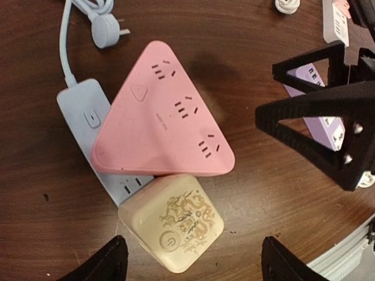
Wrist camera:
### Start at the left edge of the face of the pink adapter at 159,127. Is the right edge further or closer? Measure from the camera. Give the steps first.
Normal (right, down, forward): x=0.50, y=-0.22, z=-0.84
Result: further

